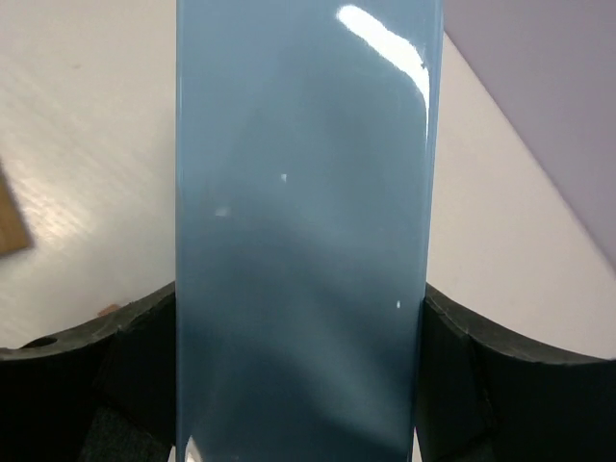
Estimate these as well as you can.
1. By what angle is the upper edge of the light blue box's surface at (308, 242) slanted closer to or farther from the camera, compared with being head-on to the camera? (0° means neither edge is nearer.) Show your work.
Normal (right, down, forward): (0.06, 0.10, -0.99)
Result: Closer to the camera by 7°.
